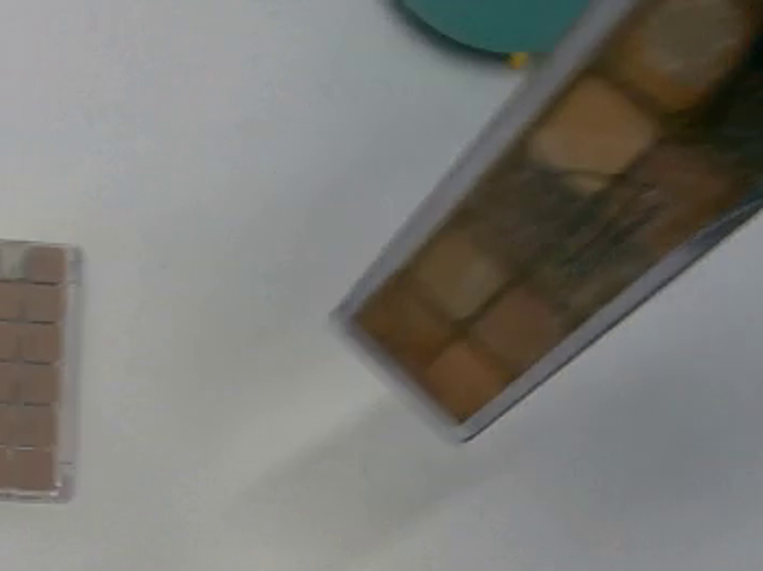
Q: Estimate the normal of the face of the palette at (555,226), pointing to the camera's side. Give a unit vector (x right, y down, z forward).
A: [-0.53, 0.26, -0.81]
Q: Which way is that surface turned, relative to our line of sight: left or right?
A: Left
